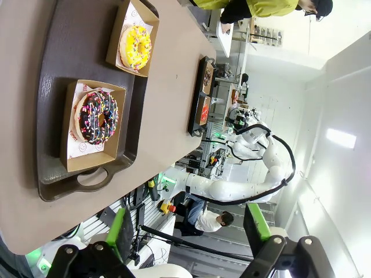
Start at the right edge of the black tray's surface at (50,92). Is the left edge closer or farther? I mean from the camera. Closer.
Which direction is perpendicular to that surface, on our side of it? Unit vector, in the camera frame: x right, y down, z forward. [0.93, 0.22, -0.30]
